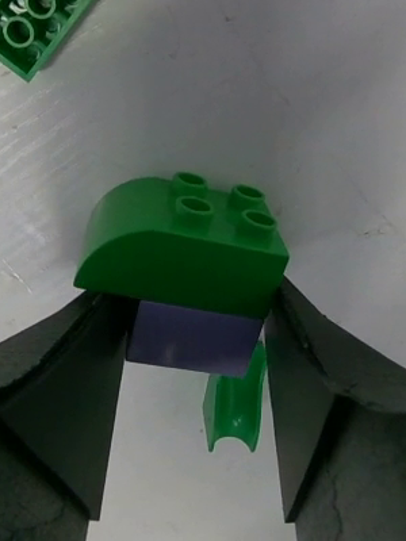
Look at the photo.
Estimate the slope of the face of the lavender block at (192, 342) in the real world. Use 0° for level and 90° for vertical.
3°

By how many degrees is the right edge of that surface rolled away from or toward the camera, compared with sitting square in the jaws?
6° away

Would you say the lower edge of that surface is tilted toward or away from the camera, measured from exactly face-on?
away

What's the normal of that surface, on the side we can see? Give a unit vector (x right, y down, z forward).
(0.07, 0.57, -0.82)

